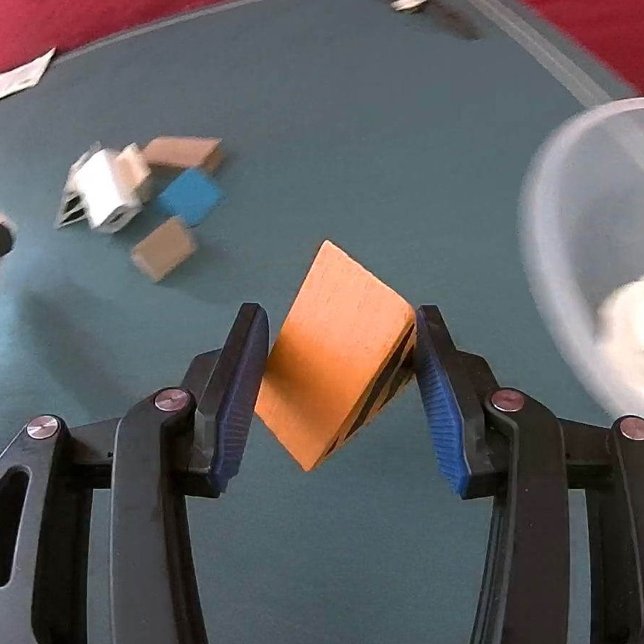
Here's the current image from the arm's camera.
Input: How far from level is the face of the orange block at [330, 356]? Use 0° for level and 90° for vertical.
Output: 40°
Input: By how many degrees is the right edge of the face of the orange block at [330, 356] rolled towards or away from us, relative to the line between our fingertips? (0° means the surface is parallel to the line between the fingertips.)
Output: 36° towards
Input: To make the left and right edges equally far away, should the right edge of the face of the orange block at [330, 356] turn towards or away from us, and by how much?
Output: turn it 37° away from us
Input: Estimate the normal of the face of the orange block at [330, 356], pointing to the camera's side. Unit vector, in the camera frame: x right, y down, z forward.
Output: x=-0.61, y=0.04, z=-0.79
